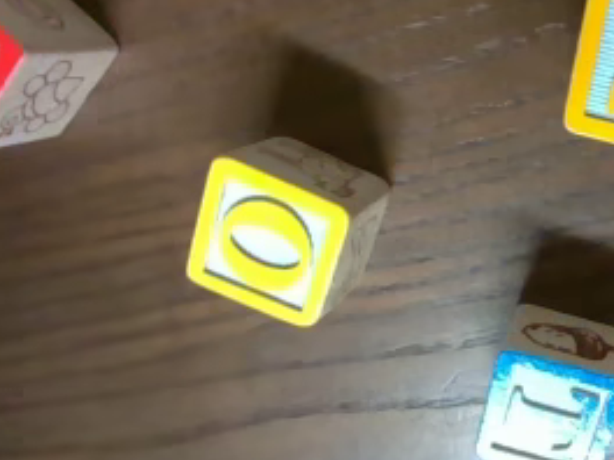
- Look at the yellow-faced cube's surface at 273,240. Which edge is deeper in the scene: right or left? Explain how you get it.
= Normal (right, down, forward): x=-0.37, y=0.26, z=-0.89
Result: Left.
